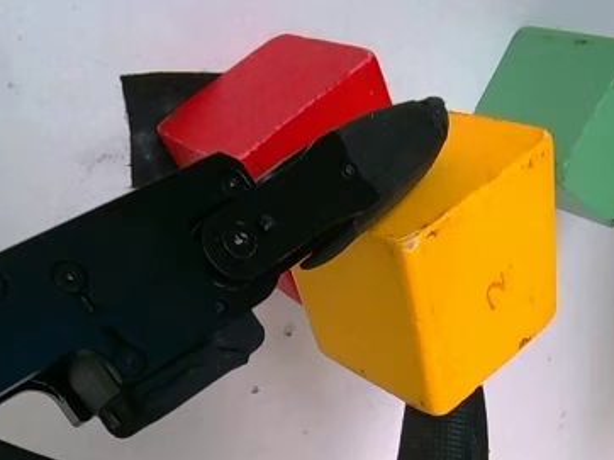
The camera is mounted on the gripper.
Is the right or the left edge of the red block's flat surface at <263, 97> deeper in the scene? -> Left.
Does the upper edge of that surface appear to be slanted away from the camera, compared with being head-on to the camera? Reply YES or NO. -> YES
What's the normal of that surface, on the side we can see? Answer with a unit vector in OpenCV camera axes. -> x=-0.41, y=-0.73, z=-0.54
